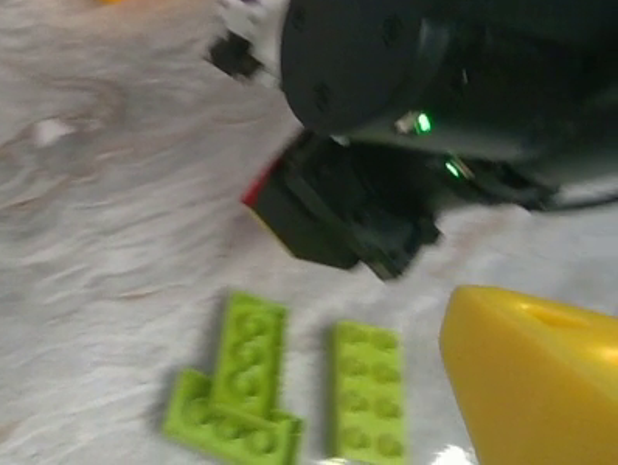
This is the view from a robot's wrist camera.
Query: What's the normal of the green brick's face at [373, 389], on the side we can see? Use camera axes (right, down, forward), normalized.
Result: x=0.31, y=-0.40, z=-0.86
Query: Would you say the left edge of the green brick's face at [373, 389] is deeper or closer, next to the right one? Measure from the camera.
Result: Closer
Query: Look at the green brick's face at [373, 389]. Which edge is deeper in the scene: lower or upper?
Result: Upper
